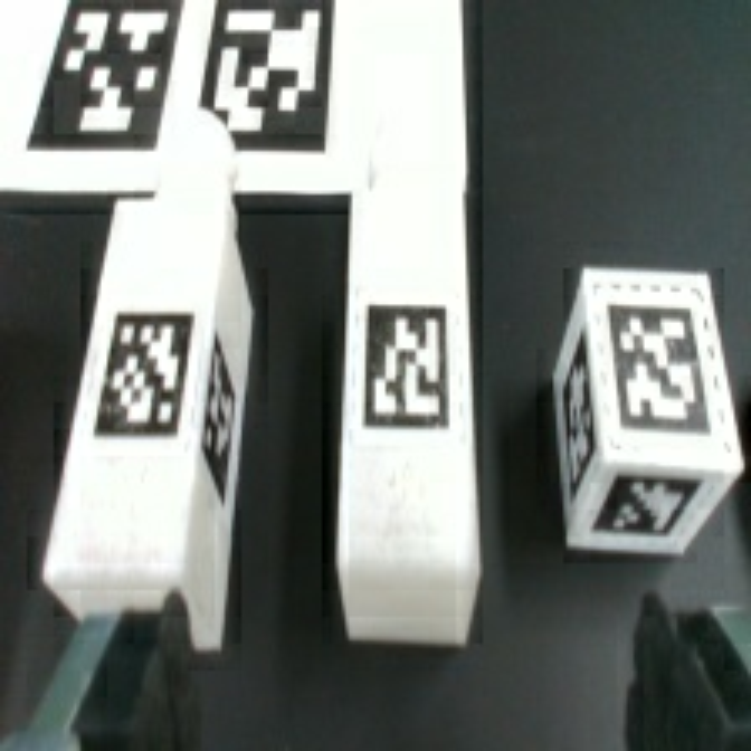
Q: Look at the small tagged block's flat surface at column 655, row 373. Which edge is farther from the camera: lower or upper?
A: upper
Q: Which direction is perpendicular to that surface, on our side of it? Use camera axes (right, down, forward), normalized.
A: x=-0.06, y=-0.52, z=-0.85
